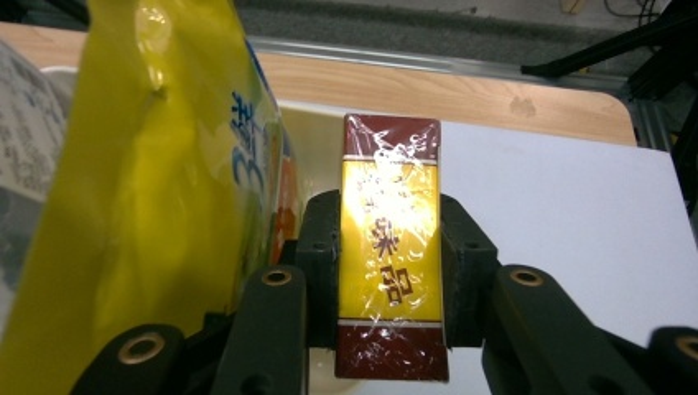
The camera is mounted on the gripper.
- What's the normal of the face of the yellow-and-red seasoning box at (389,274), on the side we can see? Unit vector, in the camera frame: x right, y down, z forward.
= (0.00, -0.24, -0.97)
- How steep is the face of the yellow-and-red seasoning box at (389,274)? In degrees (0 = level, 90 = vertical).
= 10 degrees
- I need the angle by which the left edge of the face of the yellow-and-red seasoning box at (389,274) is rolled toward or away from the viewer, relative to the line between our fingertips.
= 1 degree away from the viewer
